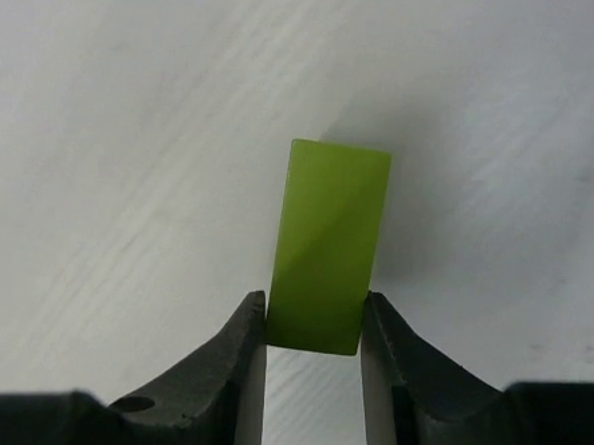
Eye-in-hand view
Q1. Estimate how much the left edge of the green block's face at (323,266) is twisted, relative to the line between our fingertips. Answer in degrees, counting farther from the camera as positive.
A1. 1

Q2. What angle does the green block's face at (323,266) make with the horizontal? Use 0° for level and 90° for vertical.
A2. 8 degrees.

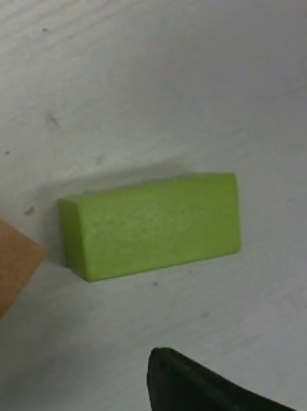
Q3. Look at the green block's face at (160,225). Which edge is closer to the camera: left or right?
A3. Left.

